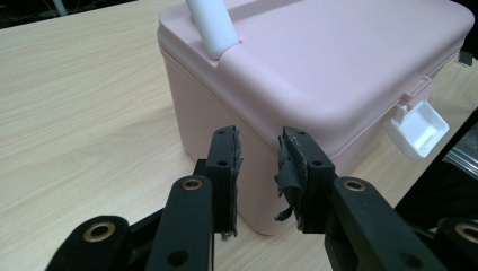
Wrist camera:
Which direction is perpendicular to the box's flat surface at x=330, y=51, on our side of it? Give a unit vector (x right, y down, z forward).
x=0.09, y=-0.59, z=-0.81
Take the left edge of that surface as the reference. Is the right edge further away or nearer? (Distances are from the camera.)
further away
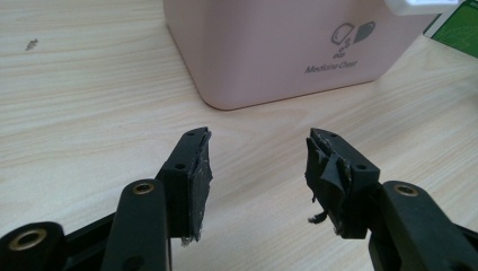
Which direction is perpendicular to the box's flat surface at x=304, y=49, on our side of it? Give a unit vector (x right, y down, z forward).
x=0.39, y=0.80, z=-0.46
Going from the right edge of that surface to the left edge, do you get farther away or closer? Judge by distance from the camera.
closer
